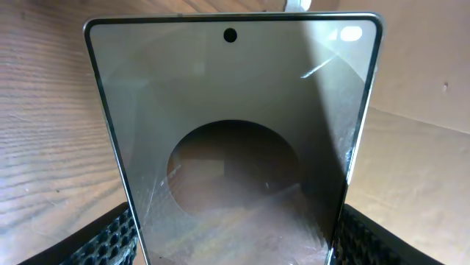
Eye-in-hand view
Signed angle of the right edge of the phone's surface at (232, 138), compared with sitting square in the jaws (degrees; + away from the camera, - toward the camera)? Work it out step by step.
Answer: Normal (right, down, forward): (-0.02, 0.42, -0.91)
Line between the fingertips: (1.00, 0.01, -0.01)
Result: 0
